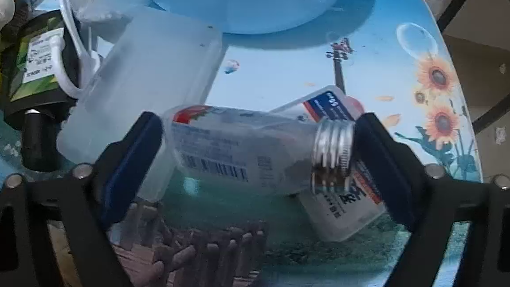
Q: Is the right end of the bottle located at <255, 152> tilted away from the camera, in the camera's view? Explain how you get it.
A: Ends: right <353, 162>; left <159, 133>
Axis, left to right (right, down, forward): [0.95, 0.14, -0.28]
Result: No.
